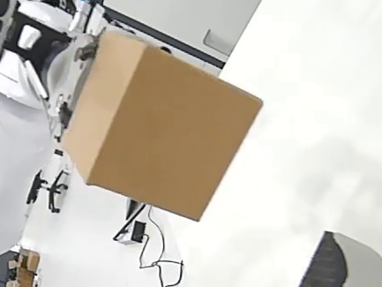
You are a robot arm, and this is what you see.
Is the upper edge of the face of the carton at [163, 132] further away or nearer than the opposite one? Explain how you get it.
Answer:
Normal (right, down, forward): [0.33, 0.28, -0.90]
Result: Nearer.
